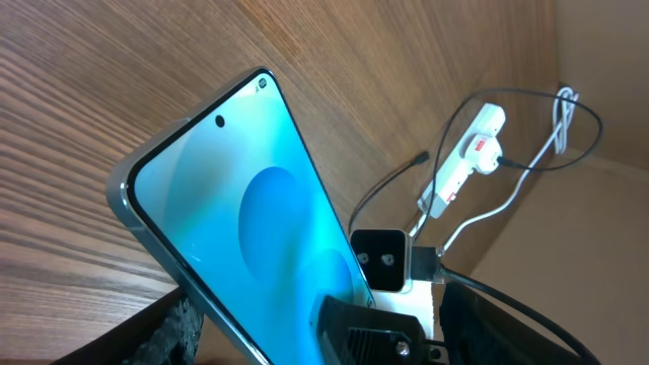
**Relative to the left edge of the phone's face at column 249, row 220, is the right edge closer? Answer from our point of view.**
nope

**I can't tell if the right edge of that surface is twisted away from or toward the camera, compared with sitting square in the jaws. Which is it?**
away from the camera

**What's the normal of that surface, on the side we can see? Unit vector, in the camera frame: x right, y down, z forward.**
[0.87, -0.02, -0.49]

